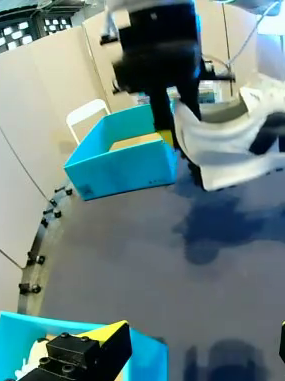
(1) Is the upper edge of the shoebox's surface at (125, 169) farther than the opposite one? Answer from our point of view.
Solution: nope
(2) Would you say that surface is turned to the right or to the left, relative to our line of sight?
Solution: to the left
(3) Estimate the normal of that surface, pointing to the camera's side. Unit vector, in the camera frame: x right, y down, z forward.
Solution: [-0.13, 0.68, -0.72]
